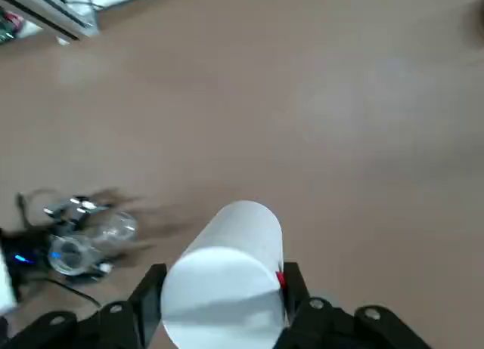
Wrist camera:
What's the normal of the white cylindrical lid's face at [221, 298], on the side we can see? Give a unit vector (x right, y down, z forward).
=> x=-0.09, y=0.15, z=-0.98
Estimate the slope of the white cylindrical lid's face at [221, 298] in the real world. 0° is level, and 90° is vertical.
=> 4 deg
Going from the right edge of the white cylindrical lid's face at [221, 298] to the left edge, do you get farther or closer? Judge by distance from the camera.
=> farther
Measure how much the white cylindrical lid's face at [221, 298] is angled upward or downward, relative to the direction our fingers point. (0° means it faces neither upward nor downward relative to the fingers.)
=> down by 1 deg
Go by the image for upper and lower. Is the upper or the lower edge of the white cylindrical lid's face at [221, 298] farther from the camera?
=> lower
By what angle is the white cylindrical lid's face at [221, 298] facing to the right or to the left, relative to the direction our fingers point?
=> left by 5 deg
